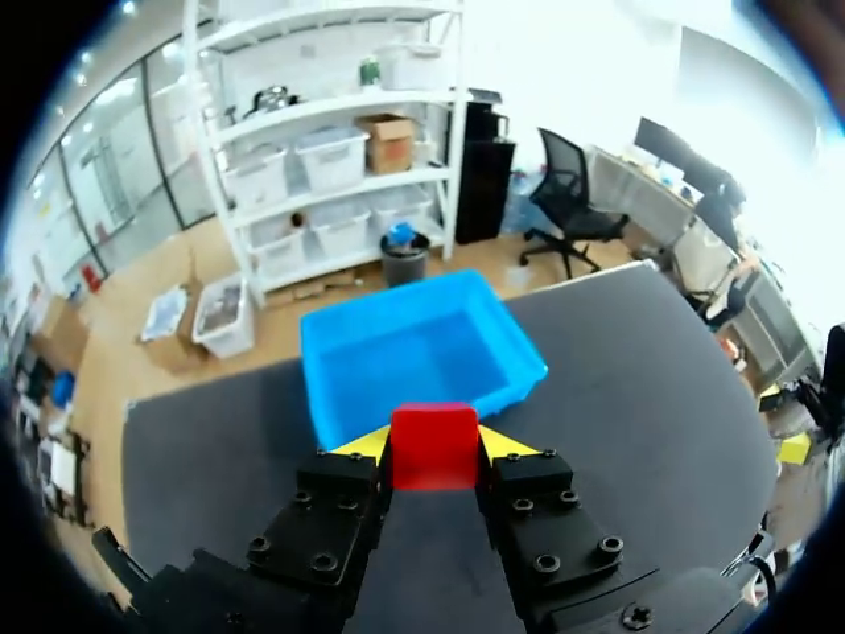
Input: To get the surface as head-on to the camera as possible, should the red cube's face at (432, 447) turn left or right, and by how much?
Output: Turn it 1 degree right.
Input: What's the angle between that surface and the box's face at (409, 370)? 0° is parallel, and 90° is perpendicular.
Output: 29 degrees.
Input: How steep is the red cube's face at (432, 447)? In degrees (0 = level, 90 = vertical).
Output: 31 degrees.
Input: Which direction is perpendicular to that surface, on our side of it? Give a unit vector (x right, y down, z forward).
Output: [-0.05, -0.18, -0.98]
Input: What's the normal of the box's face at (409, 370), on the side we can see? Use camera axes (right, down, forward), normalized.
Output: [0.02, -0.63, -0.77]
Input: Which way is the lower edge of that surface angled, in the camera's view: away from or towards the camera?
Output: Towards the camera.
